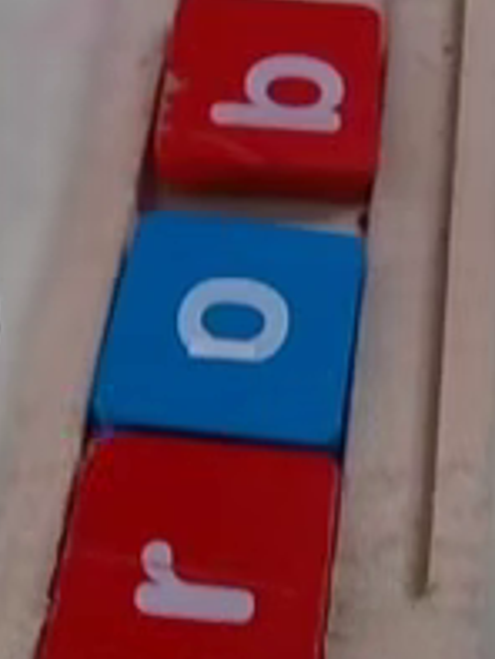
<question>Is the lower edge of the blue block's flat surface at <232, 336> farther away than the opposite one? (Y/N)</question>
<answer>N</answer>
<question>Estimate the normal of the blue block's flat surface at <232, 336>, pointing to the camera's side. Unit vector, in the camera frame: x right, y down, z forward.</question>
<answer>(-0.05, -0.49, -0.87)</answer>
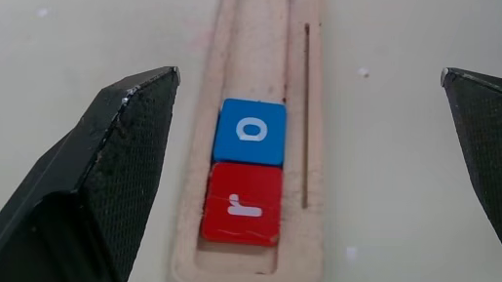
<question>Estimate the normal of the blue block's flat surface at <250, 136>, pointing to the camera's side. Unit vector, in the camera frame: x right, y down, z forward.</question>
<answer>(0.05, -0.40, -0.91)</answer>
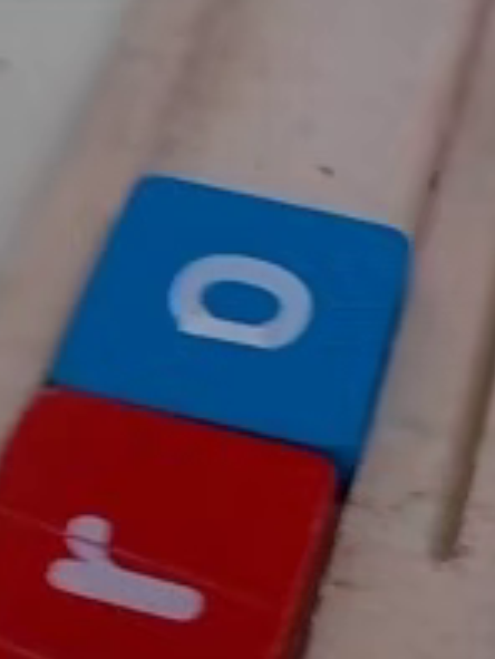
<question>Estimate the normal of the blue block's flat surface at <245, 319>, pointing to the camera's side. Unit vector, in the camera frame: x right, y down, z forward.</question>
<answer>(0.04, -0.67, -0.74)</answer>
